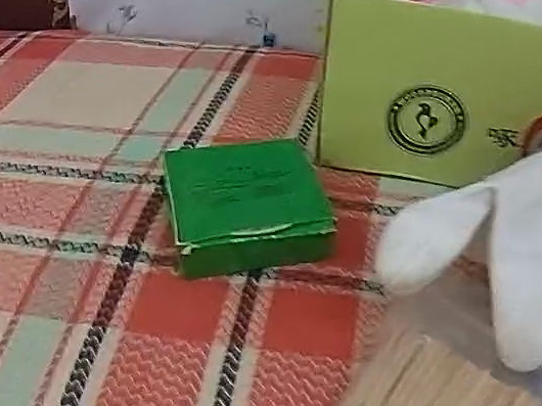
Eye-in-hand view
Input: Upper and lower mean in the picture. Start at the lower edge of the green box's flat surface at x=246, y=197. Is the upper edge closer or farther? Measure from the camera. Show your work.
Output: Normal (right, down, forward): x=0.02, y=-0.77, z=-0.63
Result: farther
